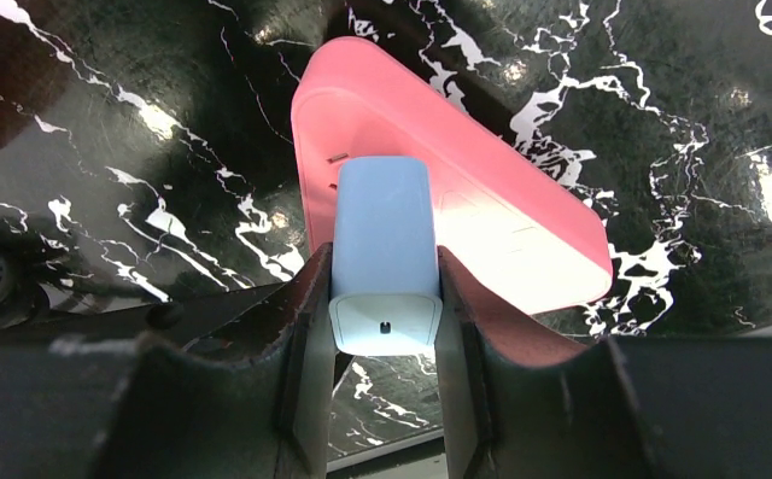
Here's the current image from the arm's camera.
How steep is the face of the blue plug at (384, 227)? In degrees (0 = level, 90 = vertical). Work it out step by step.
Normal (right, down, forward): (0.01, -0.54, -0.84)
Up: (-0.01, 0.71, -0.71)
Result: 78°
